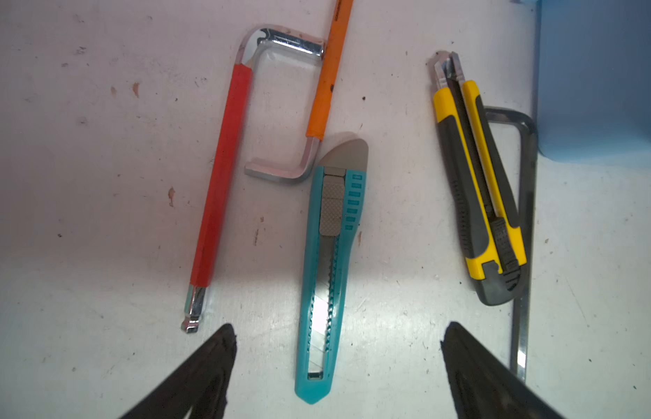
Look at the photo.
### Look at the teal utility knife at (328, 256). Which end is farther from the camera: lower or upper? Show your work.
Ends: lower (310, 403); upper (343, 136)
Axis, upper to lower (right, down, forward): x=-0.13, y=0.99, z=0.09
Result: the lower end

